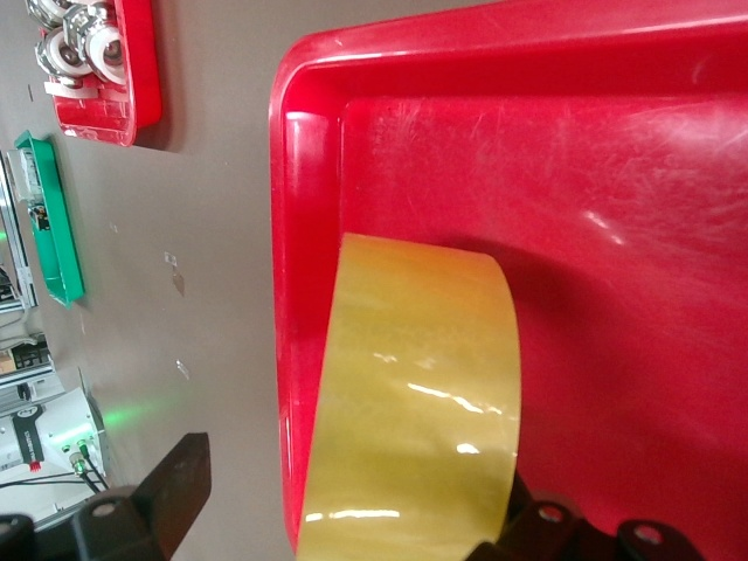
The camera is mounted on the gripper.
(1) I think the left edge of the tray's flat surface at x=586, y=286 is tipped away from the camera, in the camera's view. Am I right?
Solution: Yes
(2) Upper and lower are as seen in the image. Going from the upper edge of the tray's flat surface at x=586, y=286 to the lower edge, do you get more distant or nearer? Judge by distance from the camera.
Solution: More distant
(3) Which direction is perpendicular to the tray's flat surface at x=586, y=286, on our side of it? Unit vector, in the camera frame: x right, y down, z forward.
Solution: x=-0.73, y=0.21, z=-0.65
